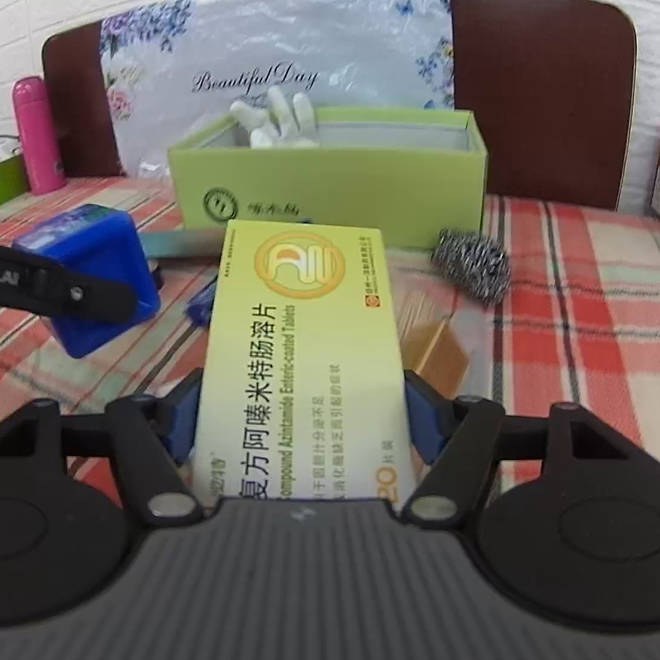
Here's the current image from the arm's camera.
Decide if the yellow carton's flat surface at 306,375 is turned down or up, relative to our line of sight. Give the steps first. Normal (right, down, forward): (0.10, -0.51, -0.85)
Result: up
